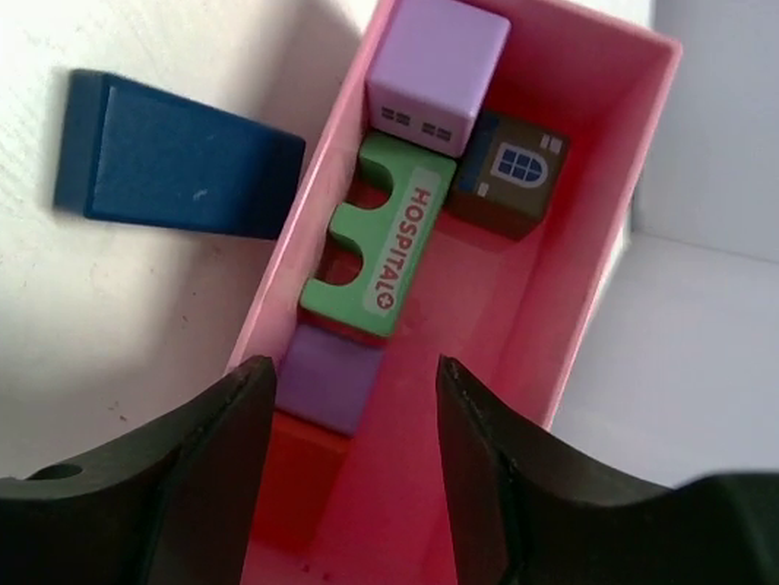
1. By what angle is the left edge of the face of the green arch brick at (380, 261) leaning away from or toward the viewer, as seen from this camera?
toward the viewer by 4 degrees
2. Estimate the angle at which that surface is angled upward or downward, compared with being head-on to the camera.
upward by 11 degrees
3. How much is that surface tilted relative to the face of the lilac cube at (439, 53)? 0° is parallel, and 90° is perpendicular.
3 degrees
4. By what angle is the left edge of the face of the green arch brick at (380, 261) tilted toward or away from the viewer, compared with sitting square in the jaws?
toward the viewer by 3 degrees
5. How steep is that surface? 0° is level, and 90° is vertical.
57 degrees
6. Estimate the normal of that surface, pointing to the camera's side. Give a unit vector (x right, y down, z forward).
x=0.08, y=-0.14, z=-0.99
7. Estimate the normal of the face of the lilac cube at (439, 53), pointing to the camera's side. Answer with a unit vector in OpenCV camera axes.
x=0.02, y=-0.12, z=-0.99
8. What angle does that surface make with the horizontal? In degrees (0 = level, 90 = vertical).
59 degrees
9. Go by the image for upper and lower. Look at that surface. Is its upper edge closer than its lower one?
no
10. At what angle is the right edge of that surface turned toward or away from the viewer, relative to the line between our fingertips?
0 degrees
